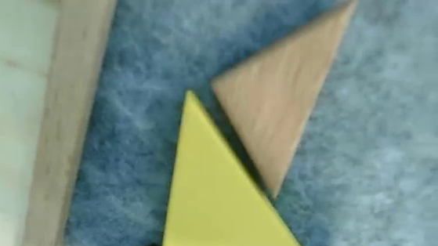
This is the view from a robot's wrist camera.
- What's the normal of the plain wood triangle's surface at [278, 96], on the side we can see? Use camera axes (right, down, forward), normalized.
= (-0.01, 0.29, -0.96)
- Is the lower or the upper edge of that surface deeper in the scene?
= the lower edge
